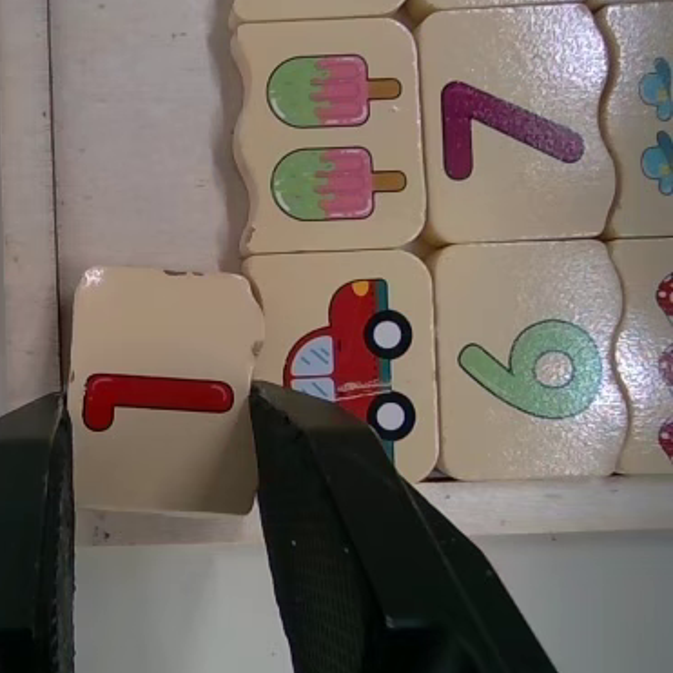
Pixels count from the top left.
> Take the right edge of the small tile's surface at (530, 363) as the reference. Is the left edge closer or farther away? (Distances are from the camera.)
Closer
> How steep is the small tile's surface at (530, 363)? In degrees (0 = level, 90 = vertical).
0 degrees
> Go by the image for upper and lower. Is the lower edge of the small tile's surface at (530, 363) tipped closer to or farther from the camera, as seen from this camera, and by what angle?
Farther from the camera by 3 degrees
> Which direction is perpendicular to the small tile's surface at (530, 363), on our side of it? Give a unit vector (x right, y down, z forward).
[0.31, 0.01, -0.95]
